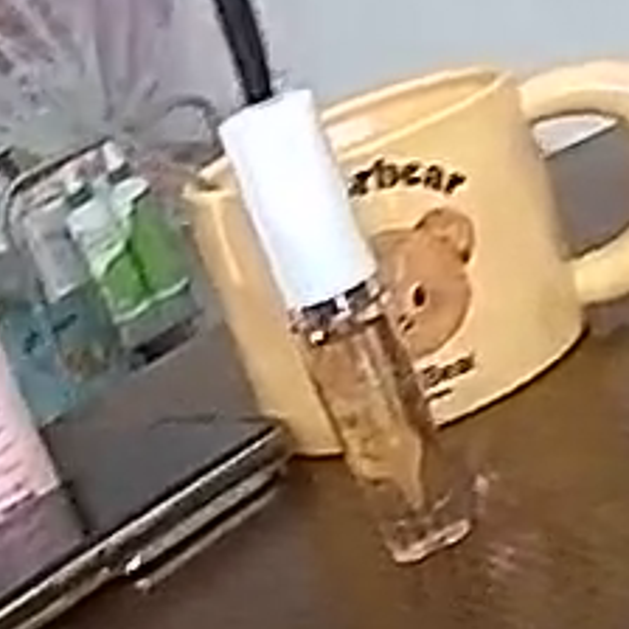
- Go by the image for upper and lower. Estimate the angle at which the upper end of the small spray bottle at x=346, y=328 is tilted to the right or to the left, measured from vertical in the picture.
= 21° left
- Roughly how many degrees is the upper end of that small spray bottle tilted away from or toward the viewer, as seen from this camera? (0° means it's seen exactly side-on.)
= 15° toward
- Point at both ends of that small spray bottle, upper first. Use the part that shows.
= x=260, y=103 and x=436, y=552
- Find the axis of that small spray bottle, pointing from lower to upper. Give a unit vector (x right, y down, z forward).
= (-0.38, -0.89, -0.24)
